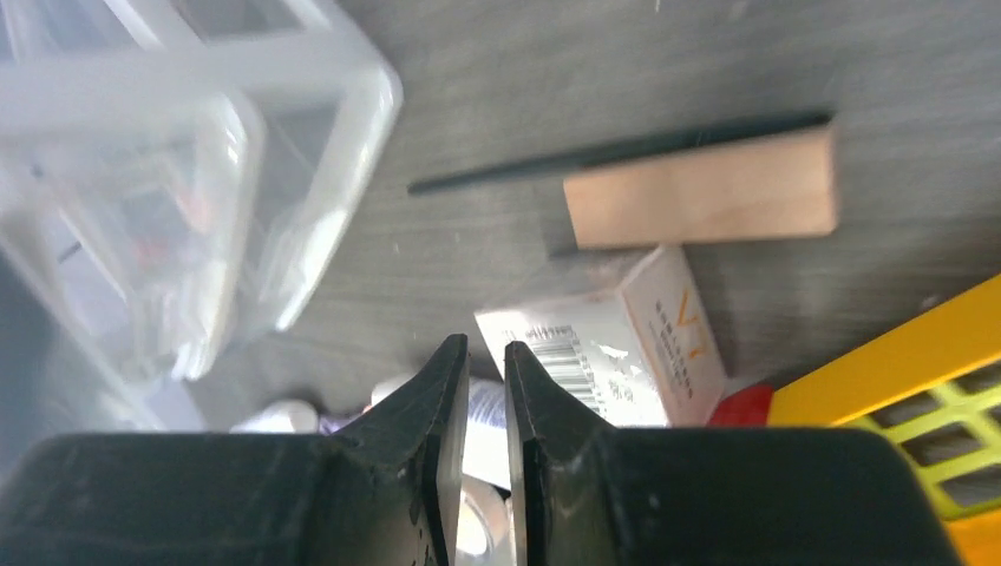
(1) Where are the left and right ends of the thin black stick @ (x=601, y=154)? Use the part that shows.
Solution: (x=407, y=189) and (x=832, y=114)
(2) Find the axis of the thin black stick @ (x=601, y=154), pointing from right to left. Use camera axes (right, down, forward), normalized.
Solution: (-0.77, 0.00, 0.64)
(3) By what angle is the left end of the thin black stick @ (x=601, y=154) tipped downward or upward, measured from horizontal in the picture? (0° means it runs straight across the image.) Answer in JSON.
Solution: {"direction": "down", "degrees": 10}
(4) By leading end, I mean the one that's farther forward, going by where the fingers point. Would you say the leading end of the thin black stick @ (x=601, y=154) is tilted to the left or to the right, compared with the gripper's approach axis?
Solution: Left.
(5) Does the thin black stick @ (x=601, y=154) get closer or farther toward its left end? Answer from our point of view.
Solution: Farther.
